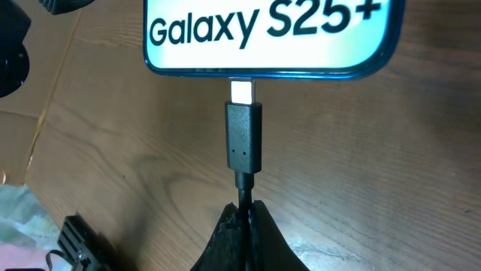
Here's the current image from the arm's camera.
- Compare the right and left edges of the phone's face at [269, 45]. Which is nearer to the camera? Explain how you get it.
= Normal (right, down, forward): x=-0.46, y=0.11, z=-0.88
Result: right
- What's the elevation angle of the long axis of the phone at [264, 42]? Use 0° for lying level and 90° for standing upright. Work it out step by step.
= Ends: right [397, 42]; left [142, 44]
Axis, left to right (right, down, forward): x=0.88, y=0.16, z=-0.44
Up: x=-0.54, y=-0.19, z=-0.82
Result: 8 deg
